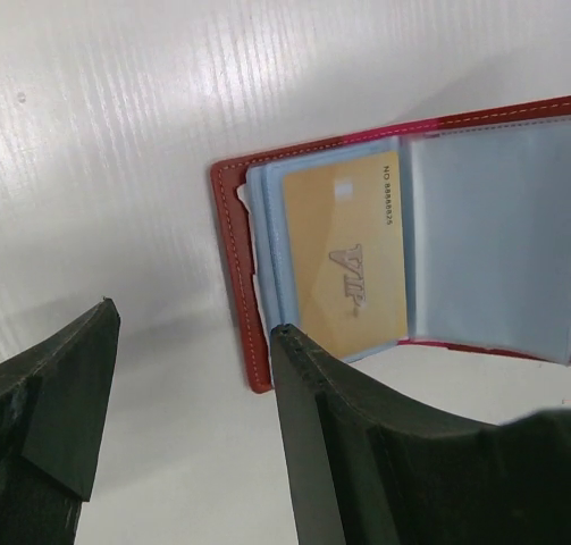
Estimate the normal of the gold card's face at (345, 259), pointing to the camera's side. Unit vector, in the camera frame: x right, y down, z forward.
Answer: x=0.41, y=0.21, z=-0.89
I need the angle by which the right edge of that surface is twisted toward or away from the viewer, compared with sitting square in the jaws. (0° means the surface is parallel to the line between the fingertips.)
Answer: Away by 15°.
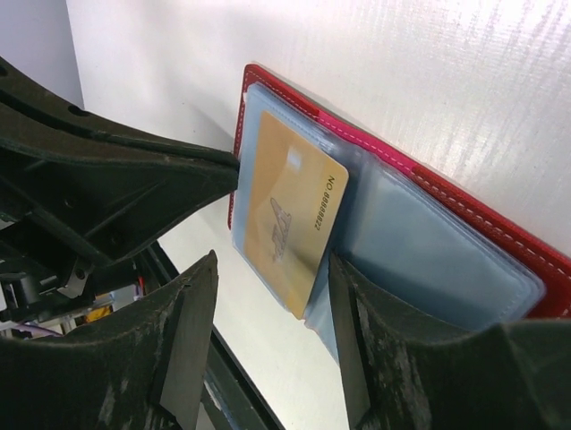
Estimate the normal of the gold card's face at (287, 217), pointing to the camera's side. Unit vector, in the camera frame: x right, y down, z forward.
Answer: x=-0.79, y=0.24, z=-0.56
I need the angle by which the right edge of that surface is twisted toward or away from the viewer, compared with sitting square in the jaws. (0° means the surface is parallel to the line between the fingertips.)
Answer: Toward by 53°.
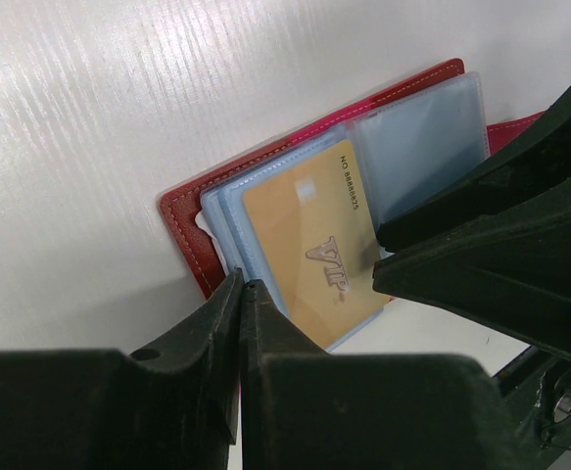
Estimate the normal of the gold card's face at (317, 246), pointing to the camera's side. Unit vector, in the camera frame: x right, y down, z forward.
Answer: x=0.50, y=0.21, z=-0.84
